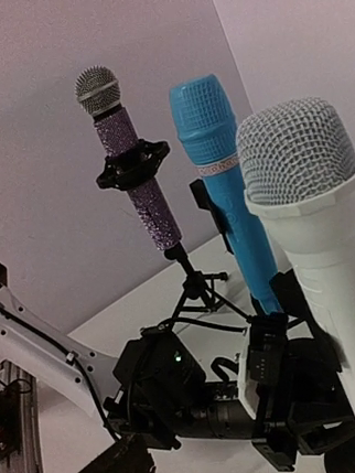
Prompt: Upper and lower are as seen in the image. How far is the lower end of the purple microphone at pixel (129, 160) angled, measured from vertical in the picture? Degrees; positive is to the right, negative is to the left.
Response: 26

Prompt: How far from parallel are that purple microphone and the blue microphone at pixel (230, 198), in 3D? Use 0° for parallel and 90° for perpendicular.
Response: 2 degrees

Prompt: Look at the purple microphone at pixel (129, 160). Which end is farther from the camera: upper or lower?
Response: lower

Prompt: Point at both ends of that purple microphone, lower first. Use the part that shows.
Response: (174, 248) and (88, 69)

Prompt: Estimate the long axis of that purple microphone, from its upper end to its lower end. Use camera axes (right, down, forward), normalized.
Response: x=0.42, y=0.80, z=0.43

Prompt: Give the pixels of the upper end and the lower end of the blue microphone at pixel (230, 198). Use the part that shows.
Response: (188, 81) and (275, 313)

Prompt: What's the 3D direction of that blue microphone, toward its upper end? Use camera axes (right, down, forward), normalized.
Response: x=-0.40, y=-0.79, z=-0.45

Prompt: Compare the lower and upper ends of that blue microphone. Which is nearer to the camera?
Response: upper

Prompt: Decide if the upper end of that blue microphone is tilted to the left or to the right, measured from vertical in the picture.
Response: left

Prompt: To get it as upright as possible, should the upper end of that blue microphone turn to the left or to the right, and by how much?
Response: turn it left by 2 degrees

